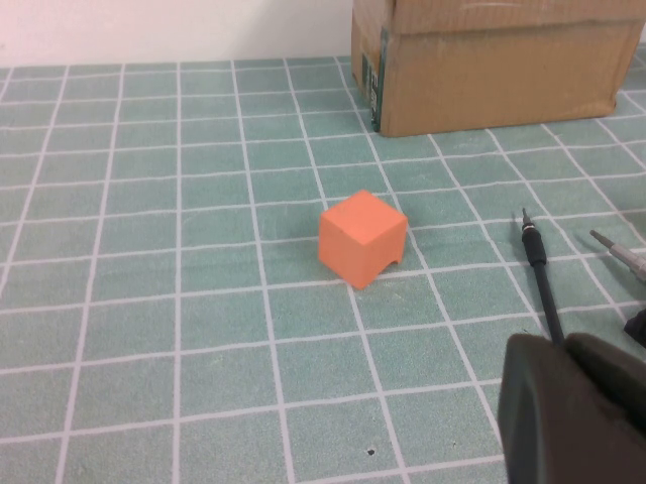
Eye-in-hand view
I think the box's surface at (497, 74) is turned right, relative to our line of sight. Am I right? yep
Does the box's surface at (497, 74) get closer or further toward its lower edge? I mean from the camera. further
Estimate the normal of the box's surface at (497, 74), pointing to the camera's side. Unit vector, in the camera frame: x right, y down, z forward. [0.19, 0.66, -0.73]
